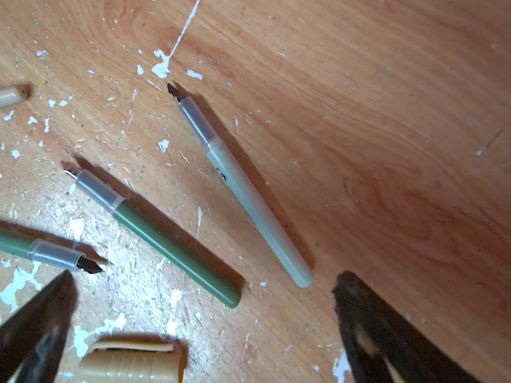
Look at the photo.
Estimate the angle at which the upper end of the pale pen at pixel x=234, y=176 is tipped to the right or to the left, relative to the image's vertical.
35 deg to the left
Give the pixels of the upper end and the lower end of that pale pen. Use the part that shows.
x=169, y=83 and x=309, y=285
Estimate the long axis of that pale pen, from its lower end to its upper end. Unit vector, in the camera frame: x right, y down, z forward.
(-0.59, -0.80, -0.11)
